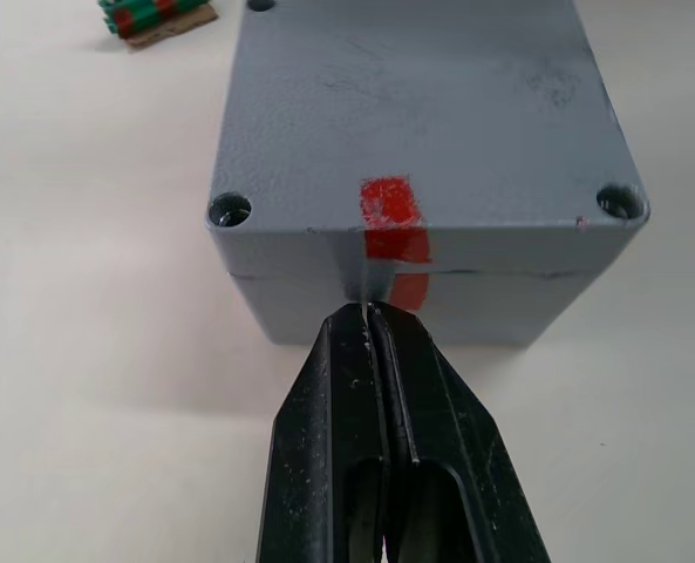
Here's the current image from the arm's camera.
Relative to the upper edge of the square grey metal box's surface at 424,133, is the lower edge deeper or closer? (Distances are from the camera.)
Closer.
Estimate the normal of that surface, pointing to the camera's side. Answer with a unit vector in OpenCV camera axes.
x=-0.02, y=-0.45, z=-0.89
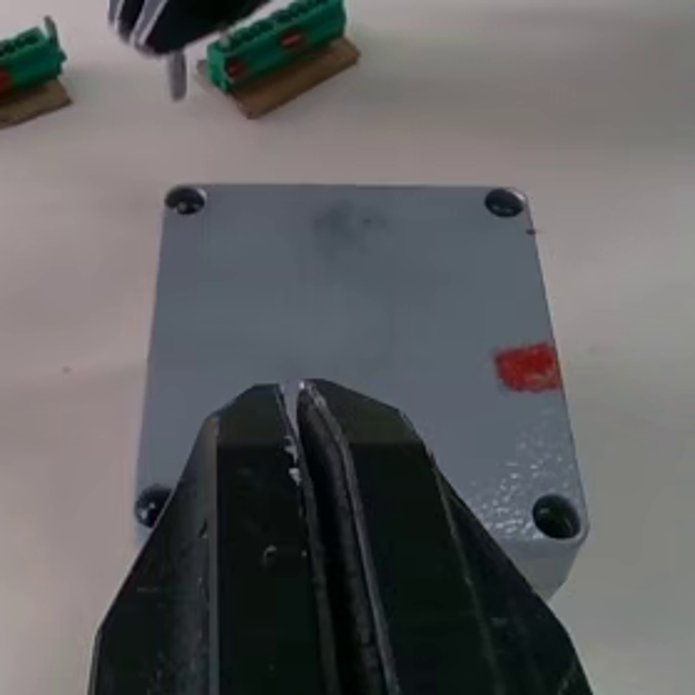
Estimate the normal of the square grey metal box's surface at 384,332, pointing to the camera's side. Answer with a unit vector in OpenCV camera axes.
x=0.08, y=-0.57, z=-0.82
